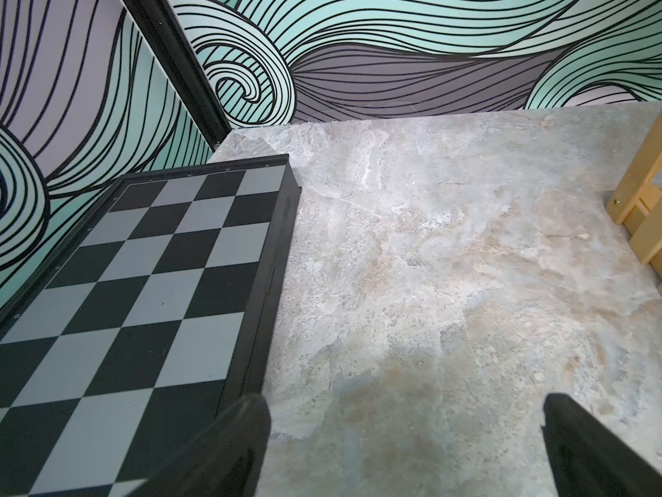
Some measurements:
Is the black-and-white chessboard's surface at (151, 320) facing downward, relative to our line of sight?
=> No.
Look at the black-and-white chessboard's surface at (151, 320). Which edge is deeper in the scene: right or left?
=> The left edge.
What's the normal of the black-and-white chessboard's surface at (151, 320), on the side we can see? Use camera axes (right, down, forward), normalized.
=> [-0.25, -0.66, -0.71]
